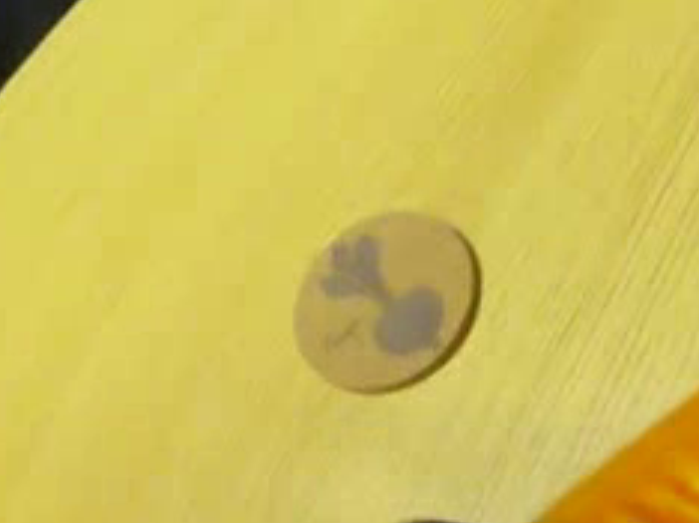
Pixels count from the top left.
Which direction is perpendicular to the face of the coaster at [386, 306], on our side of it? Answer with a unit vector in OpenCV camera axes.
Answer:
(-0.60, -0.47, -0.64)
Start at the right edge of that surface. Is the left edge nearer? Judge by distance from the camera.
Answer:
no
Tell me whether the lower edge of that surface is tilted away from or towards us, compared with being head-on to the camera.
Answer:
towards us
